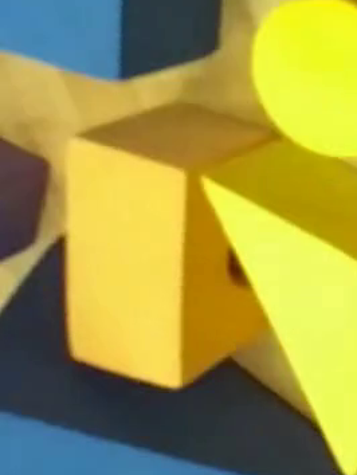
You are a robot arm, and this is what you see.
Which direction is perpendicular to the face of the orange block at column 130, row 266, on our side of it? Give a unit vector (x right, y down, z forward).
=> x=-0.63, y=0.38, z=-0.67
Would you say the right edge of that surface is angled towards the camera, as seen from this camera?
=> yes
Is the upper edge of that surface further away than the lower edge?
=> no
